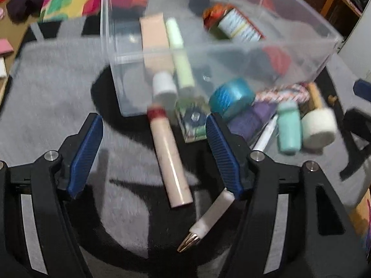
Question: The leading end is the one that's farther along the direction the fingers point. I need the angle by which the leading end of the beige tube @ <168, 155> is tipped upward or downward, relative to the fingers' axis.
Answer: 28 degrees upward

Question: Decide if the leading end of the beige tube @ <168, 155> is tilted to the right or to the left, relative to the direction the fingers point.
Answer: to the left

